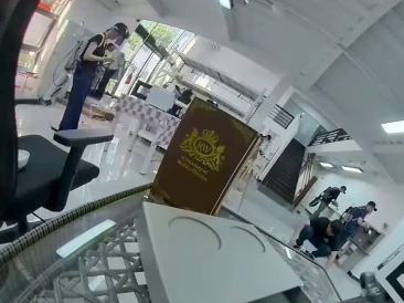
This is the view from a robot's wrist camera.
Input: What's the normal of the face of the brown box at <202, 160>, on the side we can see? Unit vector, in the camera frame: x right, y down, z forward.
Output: [-0.39, -0.10, -0.91]
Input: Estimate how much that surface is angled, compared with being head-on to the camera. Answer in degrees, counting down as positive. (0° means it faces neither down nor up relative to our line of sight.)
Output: -3
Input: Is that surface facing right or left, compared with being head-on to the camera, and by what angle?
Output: 23° left
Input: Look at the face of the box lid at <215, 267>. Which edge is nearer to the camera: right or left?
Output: left
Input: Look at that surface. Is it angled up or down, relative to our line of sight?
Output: up
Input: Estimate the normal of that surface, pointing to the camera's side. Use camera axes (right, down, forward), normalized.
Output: [0.49, -0.86, -0.14]
